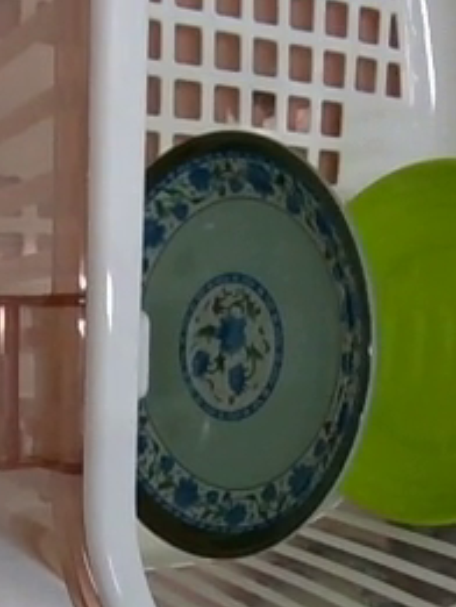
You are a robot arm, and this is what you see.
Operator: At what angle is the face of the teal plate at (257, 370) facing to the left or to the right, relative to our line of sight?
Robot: To the left by 4 degrees
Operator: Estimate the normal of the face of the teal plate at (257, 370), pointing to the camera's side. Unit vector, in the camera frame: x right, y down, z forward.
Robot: [-0.11, -0.02, -0.99]
